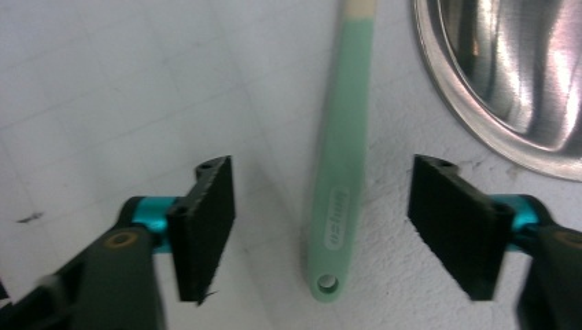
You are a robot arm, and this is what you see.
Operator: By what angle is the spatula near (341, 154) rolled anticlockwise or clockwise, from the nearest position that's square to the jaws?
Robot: Clockwise by 6°
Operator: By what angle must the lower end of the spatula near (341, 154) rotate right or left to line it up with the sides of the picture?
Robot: Turn it right by 7°
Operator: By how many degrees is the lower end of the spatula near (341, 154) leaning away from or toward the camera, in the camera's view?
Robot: Away by 1°
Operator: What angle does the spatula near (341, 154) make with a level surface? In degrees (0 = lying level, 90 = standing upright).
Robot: 1°
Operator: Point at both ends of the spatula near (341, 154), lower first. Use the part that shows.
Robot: (323, 301) and (360, 0)
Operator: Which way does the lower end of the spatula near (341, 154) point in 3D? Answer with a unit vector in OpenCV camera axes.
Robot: x=-0.11, y=0.99, z=0.07
